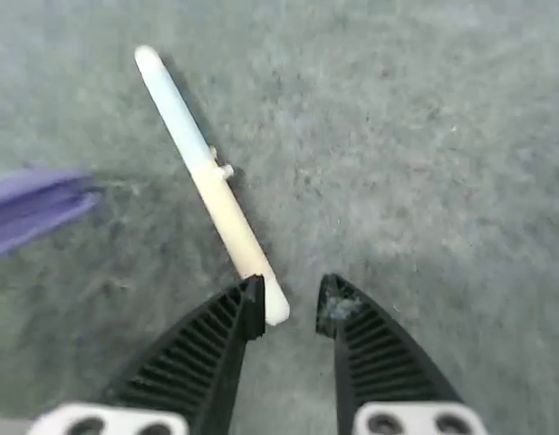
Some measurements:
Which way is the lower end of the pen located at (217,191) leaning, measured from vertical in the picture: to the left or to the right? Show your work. Ends: lower (285,320); upper (139,46)
Result: right
